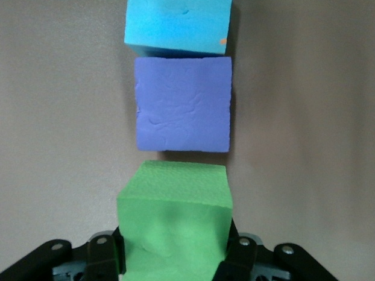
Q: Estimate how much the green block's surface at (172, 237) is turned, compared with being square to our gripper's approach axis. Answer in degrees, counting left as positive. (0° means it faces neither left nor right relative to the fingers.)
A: 2
